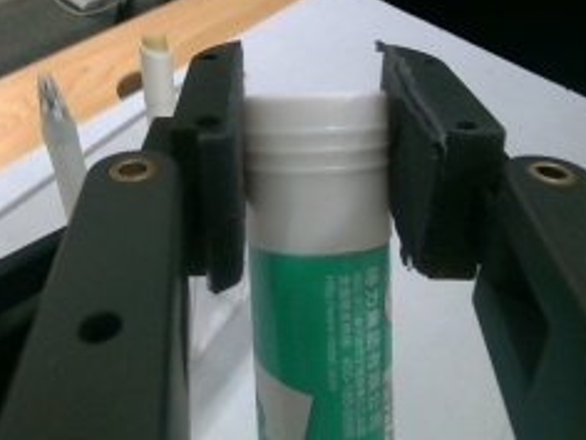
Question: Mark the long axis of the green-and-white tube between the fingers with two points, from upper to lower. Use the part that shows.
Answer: <313, 94> and <329, 439>

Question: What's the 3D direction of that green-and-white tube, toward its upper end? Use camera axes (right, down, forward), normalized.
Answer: [-0.05, -0.98, -0.20]

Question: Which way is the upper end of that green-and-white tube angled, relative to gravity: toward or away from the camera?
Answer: Away from the camera.

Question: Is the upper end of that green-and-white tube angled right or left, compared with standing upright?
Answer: Left.

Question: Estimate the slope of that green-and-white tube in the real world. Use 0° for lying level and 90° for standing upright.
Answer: 52 degrees.

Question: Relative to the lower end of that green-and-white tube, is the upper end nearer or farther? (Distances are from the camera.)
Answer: Nearer.

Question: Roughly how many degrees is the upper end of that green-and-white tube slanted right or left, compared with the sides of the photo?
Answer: 3 degrees left.

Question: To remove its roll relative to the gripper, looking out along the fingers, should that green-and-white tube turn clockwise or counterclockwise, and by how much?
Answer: Turn it 3 degrees clockwise.

